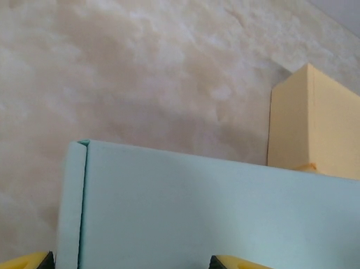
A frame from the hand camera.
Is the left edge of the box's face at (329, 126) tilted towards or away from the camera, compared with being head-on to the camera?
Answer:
towards
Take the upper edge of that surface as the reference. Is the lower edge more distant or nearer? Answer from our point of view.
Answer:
nearer
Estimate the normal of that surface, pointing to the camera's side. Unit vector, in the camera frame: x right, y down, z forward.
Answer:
(0.49, -0.40, -0.77)
